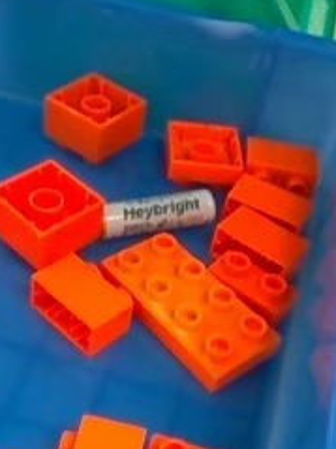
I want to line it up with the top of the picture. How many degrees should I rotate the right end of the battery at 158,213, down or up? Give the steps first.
Ends: right 215,204; left 101,222
Result: Turn it down by 9°
